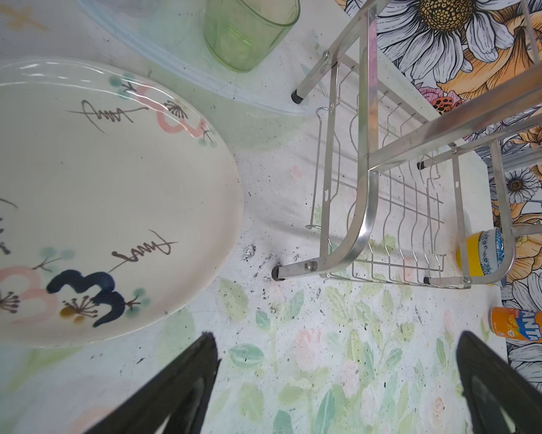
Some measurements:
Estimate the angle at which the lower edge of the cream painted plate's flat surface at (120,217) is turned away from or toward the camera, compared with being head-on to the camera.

12 degrees toward

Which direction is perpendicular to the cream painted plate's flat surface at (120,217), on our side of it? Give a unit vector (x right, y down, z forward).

(0.40, -0.21, -0.89)

